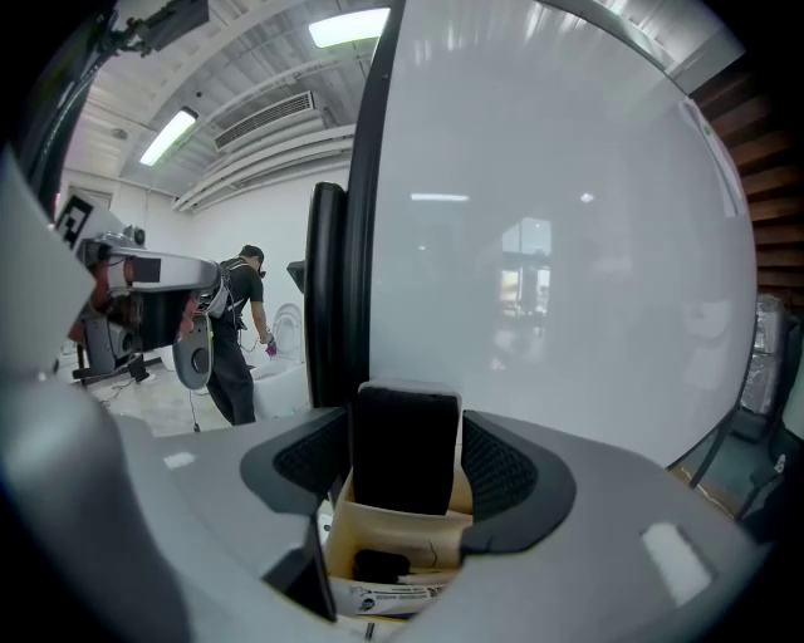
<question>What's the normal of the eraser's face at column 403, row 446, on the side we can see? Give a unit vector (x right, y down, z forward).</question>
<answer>[-0.03, -0.28, -0.96]</answer>
